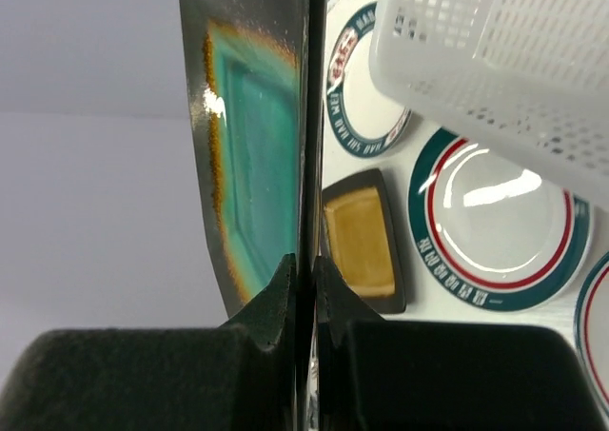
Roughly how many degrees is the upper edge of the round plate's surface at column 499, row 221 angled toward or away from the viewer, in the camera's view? 7 degrees toward.
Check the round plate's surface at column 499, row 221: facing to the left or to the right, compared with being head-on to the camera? Left.
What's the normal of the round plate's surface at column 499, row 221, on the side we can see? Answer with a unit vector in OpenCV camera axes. x=-0.89, y=0.09, z=-0.45
